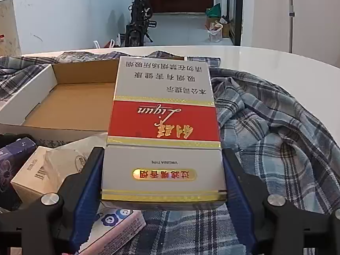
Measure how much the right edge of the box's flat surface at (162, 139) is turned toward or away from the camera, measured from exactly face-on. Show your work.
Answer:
Normal (right, down, forward): (0.12, -0.48, -0.87)
Result: 6° away from the camera
